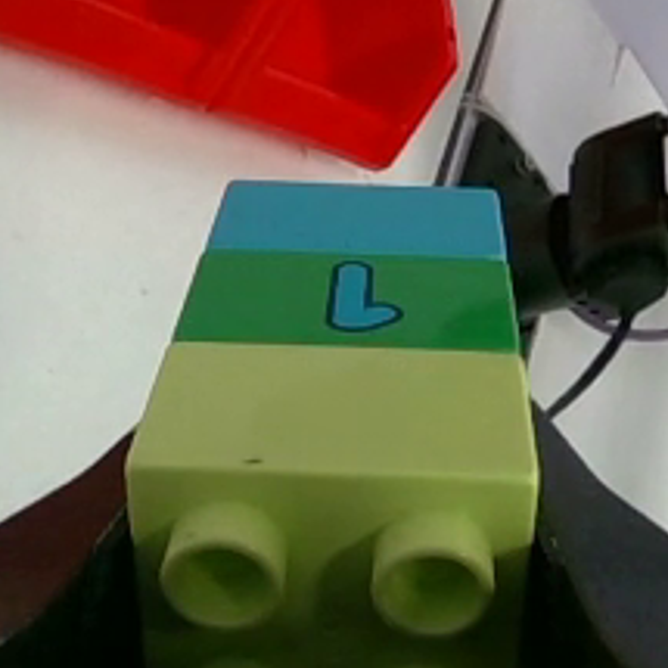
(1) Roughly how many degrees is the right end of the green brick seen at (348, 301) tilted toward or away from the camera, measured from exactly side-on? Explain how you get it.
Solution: Ends: right (518, 308); left (177, 294)
Axis, left to right (right, down, forward): x=0.99, y=0.05, z=-0.11
Result: 6° toward the camera
